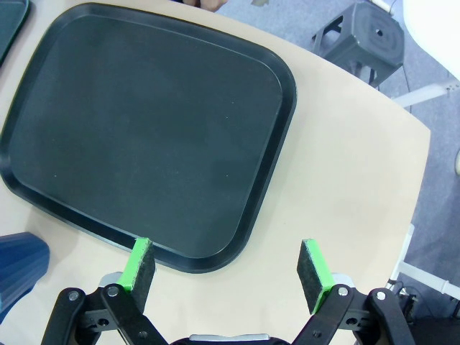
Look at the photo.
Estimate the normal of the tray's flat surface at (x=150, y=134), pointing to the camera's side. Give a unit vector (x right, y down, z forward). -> x=0.09, y=0.00, z=-1.00
